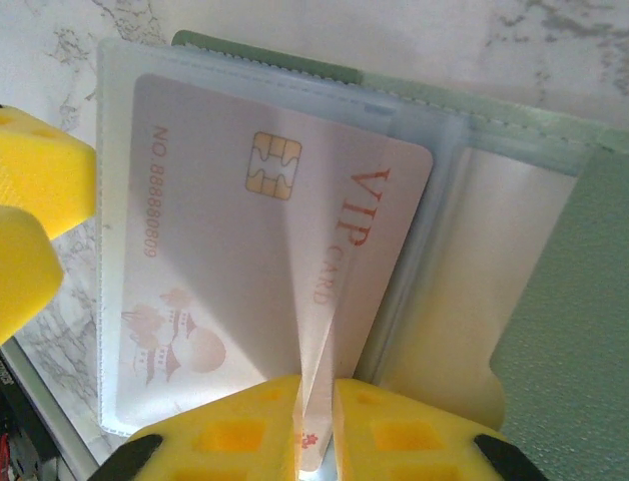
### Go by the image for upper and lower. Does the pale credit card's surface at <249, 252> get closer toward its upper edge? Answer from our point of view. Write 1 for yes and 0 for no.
1

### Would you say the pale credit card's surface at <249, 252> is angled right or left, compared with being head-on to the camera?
left

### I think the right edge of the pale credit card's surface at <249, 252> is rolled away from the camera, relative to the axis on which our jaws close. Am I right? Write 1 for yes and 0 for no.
0

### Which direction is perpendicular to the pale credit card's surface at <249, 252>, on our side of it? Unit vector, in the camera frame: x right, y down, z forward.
x=-0.30, y=0.26, z=-0.92

